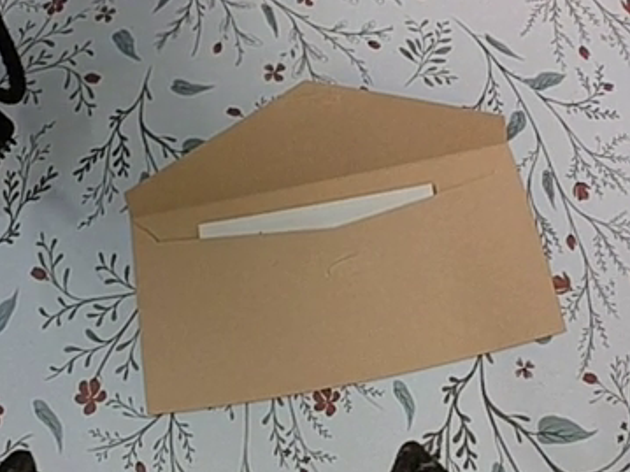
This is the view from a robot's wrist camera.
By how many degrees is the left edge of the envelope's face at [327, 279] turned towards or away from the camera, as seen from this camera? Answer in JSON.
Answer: {"direction": "away", "degrees": 1}
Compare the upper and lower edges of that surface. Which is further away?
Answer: the upper edge
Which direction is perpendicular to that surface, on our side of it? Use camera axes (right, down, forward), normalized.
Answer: x=-0.03, y=-0.32, z=-0.95
